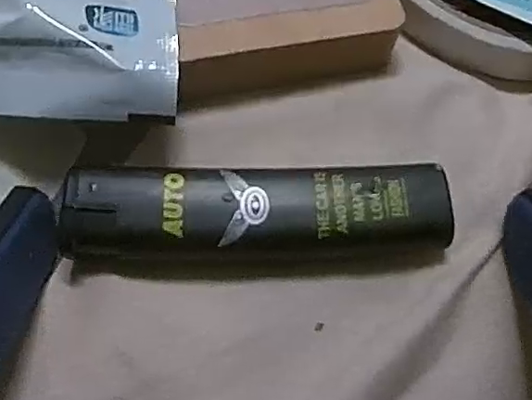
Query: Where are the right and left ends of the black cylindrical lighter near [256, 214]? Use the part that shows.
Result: [453, 205] and [59, 209]
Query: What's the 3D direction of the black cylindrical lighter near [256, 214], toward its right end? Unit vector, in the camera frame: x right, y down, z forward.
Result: (1.00, -0.01, 0.09)
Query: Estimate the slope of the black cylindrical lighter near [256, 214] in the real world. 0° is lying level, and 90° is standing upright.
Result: 1°
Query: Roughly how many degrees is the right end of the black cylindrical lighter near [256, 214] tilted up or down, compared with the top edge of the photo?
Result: 1° up
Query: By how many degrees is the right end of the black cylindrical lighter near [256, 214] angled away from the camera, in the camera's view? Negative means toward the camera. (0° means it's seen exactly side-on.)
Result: 5
